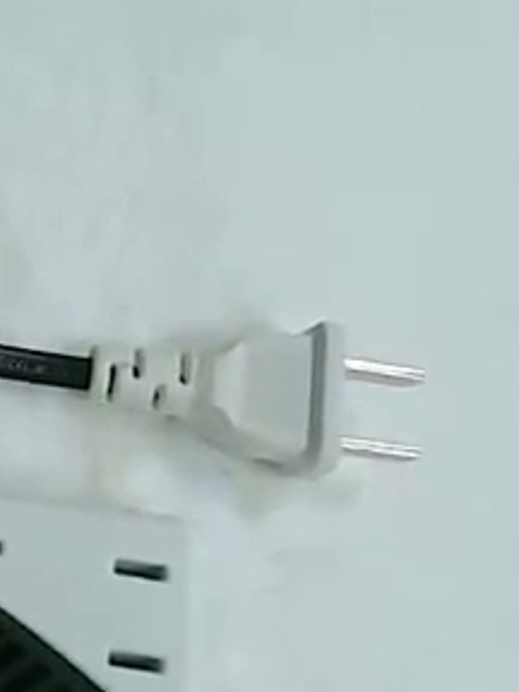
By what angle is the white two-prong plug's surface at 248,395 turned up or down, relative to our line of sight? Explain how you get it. Normal (right, down, forward): [0.29, -0.17, -0.94]
Result: up by 8°
